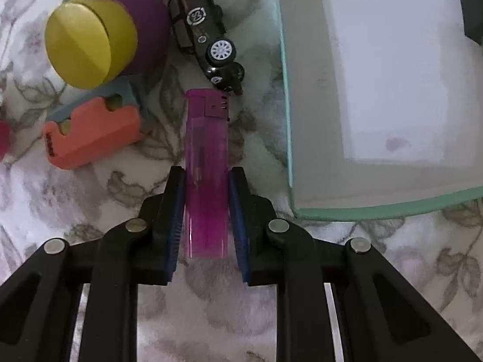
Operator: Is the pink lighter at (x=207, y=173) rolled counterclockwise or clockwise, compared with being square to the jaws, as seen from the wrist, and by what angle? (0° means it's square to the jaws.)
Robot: 0 degrees
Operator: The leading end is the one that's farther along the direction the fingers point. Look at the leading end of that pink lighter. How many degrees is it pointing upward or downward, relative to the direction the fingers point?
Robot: 62 degrees up
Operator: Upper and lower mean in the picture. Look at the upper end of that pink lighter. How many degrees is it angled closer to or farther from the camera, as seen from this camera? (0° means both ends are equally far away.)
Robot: 2 degrees closer
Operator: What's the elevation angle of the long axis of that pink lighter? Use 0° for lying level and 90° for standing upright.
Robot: 1 degree
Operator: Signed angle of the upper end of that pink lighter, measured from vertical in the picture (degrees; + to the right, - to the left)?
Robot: 1
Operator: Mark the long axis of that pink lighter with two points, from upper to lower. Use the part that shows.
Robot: (x=208, y=88) and (x=206, y=258)
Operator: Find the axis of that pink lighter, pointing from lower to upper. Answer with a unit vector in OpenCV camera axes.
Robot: x=0.00, y=-1.00, z=-0.06
